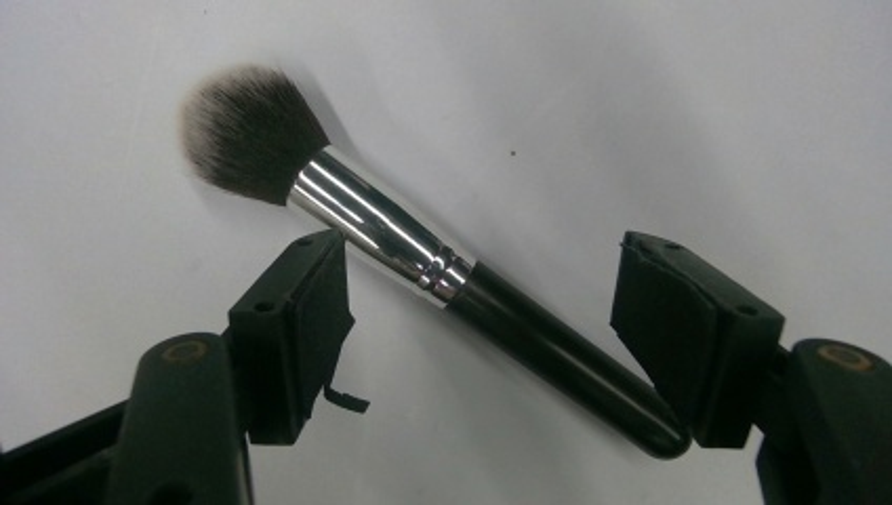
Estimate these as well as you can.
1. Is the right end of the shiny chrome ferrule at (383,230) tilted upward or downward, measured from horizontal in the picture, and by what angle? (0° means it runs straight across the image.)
38 degrees down.
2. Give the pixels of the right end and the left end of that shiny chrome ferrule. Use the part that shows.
(459,289) and (302,167)
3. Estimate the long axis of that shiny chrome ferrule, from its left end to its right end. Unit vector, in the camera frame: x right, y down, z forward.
(0.78, 0.61, 0.10)
